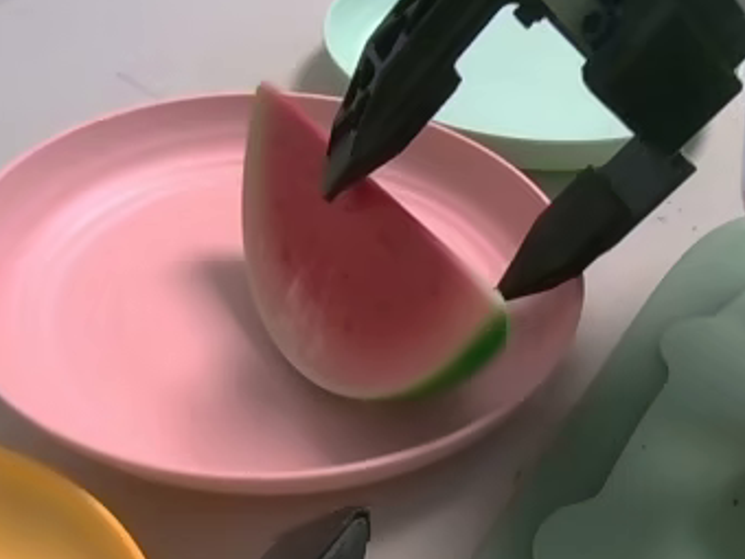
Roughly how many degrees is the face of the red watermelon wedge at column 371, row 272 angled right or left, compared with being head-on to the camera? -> 36 degrees left
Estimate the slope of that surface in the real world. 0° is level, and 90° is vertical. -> 54 degrees
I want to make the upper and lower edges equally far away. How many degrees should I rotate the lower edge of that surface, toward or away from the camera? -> Turn it 6 degrees away from the camera
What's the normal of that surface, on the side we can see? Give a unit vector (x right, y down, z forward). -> (-0.59, -0.08, -0.81)
